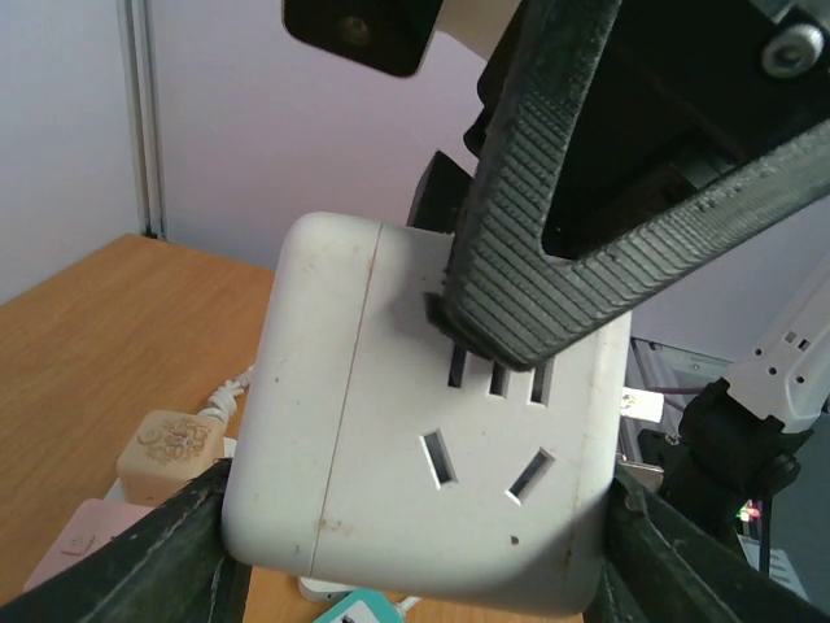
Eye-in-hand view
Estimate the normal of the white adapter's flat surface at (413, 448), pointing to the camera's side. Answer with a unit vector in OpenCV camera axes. x=0.05, y=-0.16, z=-0.99
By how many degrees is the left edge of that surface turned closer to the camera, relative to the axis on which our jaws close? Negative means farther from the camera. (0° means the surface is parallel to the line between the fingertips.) 3
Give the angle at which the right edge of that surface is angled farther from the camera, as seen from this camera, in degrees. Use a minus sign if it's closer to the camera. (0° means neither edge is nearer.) 3
